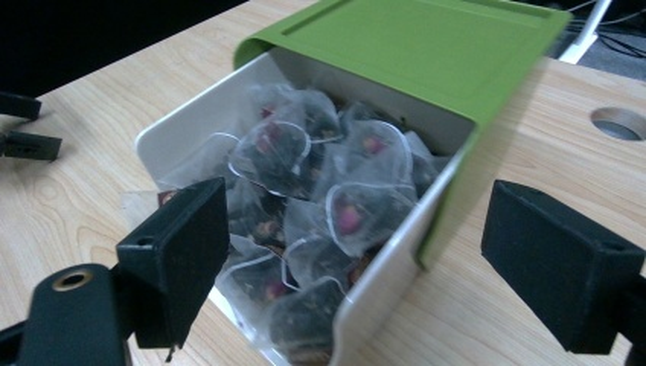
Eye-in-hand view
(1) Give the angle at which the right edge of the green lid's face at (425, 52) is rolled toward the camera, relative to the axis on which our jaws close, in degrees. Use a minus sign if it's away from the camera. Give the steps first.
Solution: Normal (right, down, forward): [-0.05, -0.69, -0.72]
Line between the fingertips: [1.00, 0.01, 0.01]
Result: 4
